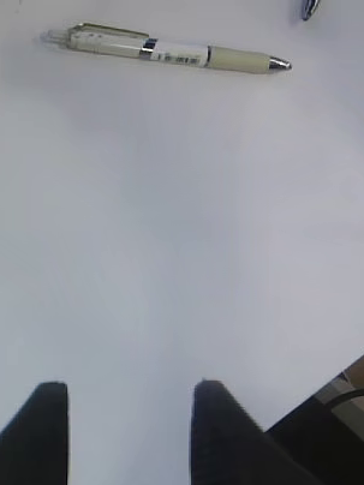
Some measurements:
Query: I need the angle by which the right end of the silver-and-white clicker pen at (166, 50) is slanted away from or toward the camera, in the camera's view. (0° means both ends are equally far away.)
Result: Away by 11°
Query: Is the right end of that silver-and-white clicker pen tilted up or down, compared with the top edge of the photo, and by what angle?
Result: Down by 9°
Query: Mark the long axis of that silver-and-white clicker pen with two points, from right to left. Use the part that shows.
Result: (290, 69) and (43, 30)
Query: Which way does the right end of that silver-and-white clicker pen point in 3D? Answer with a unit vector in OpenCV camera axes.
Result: (0.96, 0.10, 0.26)
